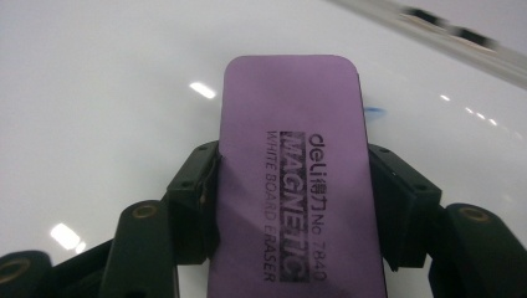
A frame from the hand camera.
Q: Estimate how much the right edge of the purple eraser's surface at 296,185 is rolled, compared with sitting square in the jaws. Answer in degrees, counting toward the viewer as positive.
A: 3
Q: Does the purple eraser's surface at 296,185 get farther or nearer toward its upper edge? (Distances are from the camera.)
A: farther
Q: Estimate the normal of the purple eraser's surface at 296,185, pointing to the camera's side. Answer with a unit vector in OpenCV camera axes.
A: x=-0.04, y=-0.29, z=-0.96
